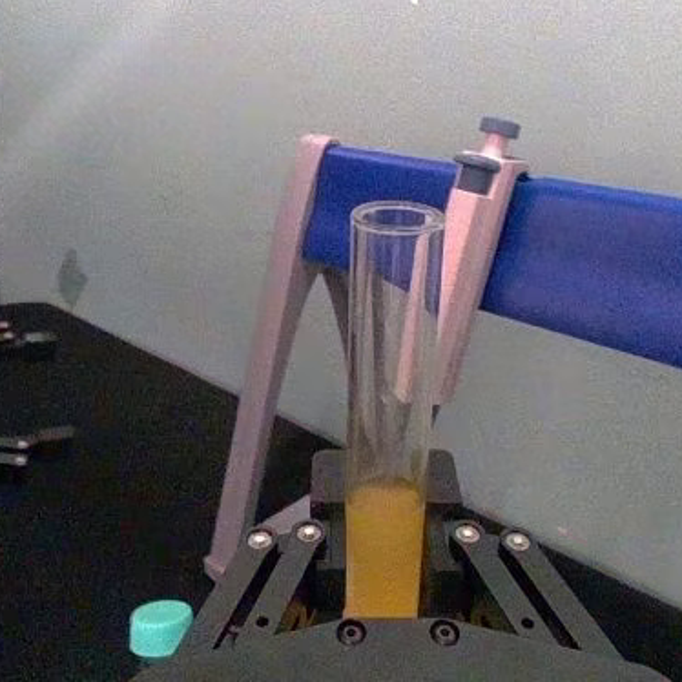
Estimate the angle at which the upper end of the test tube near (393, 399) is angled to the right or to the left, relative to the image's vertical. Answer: 3° right
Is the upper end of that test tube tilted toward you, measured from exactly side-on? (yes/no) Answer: Yes
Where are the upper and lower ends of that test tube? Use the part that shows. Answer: (404, 202) and (381, 618)
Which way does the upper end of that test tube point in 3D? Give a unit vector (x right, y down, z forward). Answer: [0.02, -0.88, -0.47]
